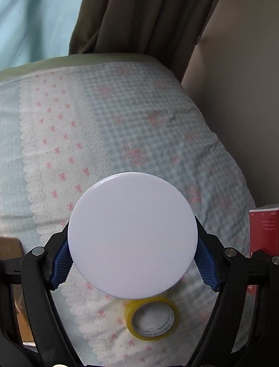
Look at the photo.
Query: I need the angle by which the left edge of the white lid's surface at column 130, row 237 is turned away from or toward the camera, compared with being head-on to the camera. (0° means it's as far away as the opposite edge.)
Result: 0°
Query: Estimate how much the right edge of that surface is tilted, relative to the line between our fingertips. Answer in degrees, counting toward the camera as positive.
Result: -1
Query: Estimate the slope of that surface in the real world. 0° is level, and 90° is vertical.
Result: 9°
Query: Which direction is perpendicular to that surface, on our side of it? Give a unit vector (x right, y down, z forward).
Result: x=0.06, y=-0.28, z=-0.96
